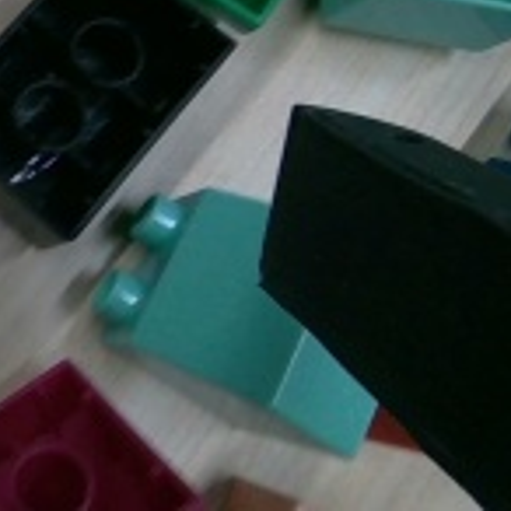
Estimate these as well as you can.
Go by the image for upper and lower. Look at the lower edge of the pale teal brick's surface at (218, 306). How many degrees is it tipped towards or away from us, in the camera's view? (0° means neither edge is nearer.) Towards us by 22 deg
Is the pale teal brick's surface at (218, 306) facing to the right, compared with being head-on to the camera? Nope
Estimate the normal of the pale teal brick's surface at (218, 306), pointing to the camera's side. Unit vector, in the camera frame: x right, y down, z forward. [-0.26, -0.41, -0.87]
